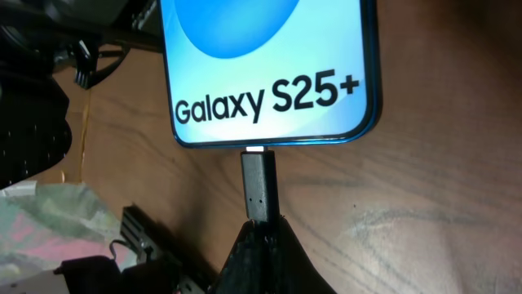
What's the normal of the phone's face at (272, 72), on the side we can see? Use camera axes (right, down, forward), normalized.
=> [-0.44, 0.15, -0.89]
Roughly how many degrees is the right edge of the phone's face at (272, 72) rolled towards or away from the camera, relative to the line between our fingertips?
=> Towards the camera by 26°.
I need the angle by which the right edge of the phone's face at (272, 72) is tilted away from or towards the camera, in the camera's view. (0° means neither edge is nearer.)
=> Towards the camera by 23°.
